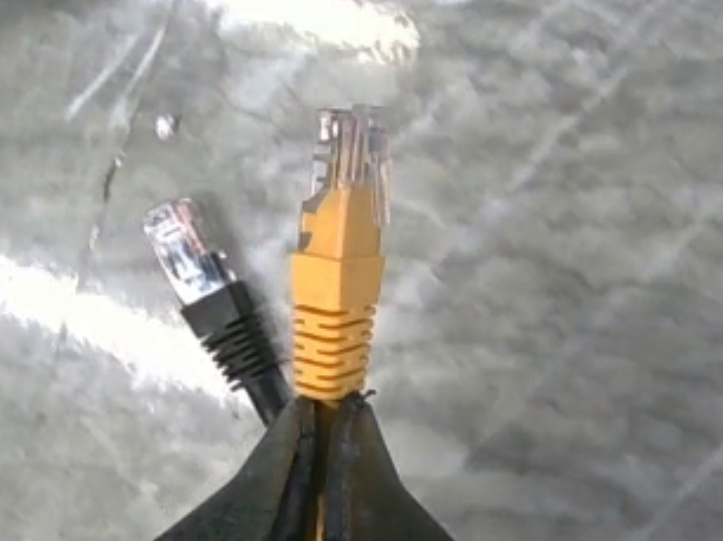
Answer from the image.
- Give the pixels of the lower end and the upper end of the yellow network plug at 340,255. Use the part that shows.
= 323,402 and 357,106
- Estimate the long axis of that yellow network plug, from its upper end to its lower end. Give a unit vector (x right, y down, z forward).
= x=-0.12, y=0.98, z=0.13
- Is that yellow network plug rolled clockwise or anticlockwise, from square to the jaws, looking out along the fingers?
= Clockwise
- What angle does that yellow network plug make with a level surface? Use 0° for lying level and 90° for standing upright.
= 1°
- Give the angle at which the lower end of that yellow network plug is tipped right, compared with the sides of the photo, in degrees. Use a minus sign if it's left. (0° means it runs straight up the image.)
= -7
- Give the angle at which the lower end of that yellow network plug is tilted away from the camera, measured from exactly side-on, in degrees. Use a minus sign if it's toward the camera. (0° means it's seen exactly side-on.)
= 7
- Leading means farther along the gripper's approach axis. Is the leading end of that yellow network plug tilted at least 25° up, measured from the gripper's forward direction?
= Yes
